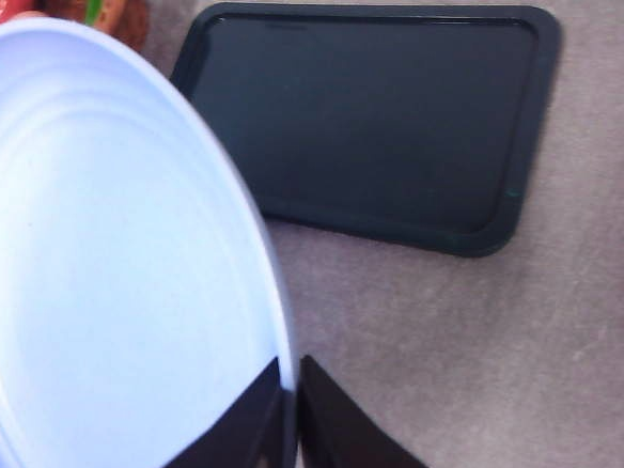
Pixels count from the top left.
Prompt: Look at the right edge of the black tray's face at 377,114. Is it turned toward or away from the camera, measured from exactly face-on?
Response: toward

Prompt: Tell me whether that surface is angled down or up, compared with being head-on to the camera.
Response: up

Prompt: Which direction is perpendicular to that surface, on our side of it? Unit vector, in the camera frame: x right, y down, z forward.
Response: (-0.30, -0.32, -0.90)

